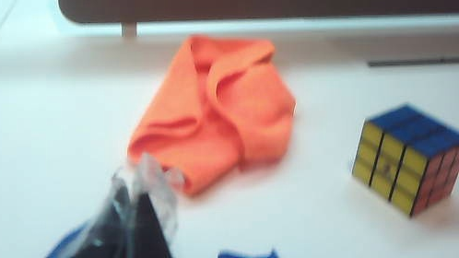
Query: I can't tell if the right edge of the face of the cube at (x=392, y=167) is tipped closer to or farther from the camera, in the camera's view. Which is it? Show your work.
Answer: Normal (right, down, forward): x=-0.80, y=0.27, z=-0.53
Result: closer
